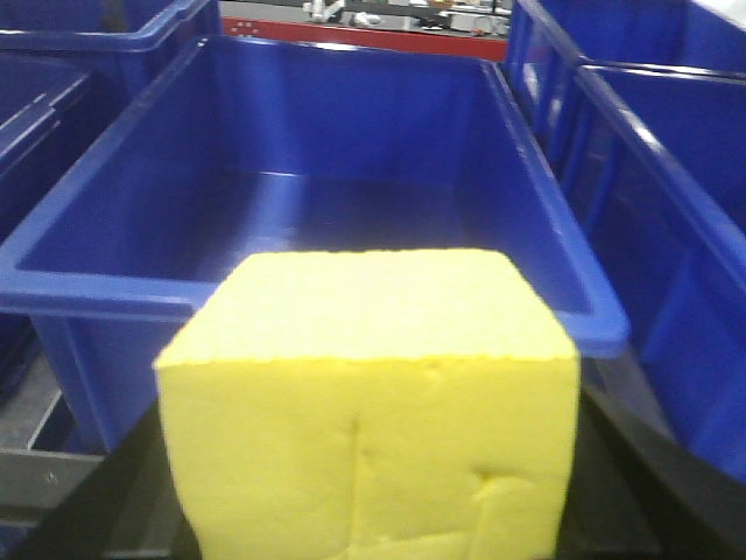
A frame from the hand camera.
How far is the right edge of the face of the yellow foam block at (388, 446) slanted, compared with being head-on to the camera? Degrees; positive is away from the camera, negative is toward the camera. 5
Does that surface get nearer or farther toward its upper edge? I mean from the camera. Nearer
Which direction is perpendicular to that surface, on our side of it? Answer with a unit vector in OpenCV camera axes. x=0.04, y=0.42, z=-0.90
